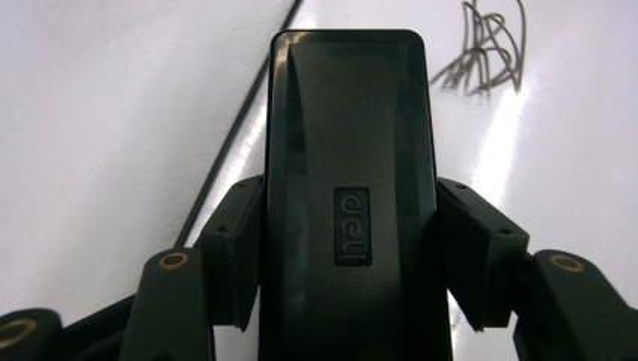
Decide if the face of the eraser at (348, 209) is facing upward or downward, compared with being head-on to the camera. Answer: up
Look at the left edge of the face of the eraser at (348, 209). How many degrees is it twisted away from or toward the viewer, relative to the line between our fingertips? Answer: 0°
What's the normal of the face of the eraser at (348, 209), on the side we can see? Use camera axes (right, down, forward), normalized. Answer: x=0.00, y=-0.26, z=-0.97
